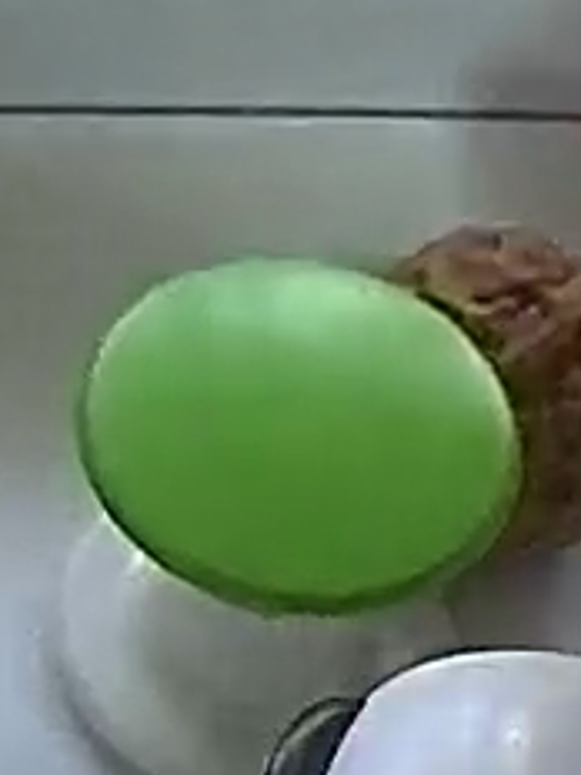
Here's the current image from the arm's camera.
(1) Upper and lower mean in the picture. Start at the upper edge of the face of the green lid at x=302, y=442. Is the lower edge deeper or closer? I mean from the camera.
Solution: closer
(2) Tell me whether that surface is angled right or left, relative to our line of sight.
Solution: right
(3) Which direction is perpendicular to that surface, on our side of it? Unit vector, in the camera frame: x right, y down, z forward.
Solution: [0.17, -0.59, -0.79]
